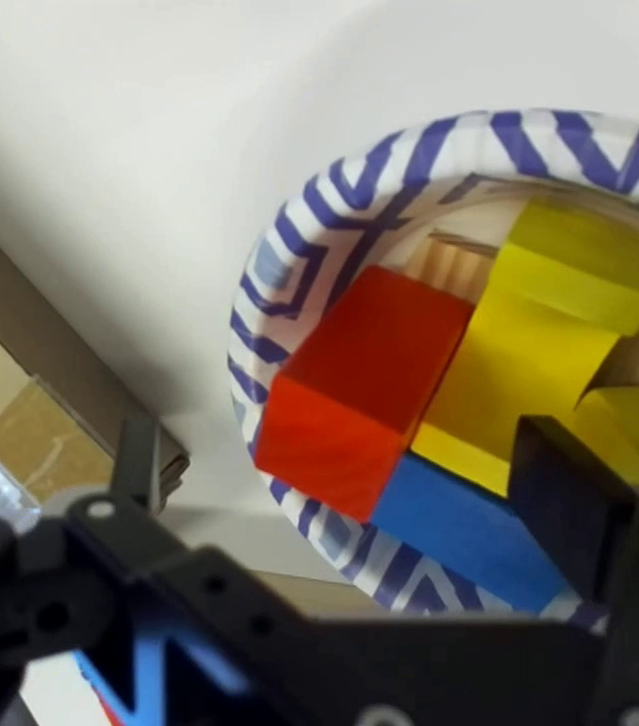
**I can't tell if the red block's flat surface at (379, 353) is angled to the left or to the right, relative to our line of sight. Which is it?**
to the right

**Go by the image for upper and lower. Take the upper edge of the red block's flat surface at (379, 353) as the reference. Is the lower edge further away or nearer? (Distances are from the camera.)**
nearer

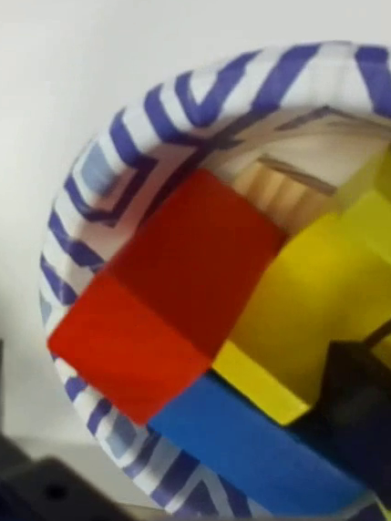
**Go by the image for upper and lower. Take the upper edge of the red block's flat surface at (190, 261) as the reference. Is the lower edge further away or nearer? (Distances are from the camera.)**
nearer

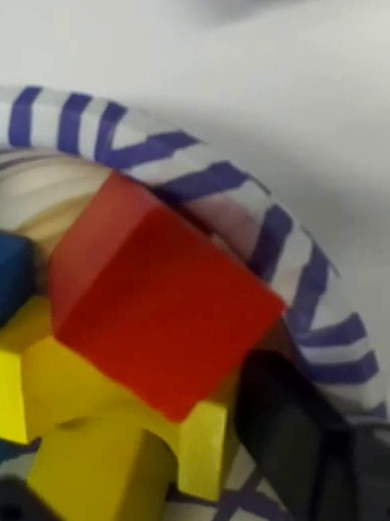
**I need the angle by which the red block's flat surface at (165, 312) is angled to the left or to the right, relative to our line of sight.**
0 degrees

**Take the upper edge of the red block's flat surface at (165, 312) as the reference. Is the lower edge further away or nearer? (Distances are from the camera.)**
further away

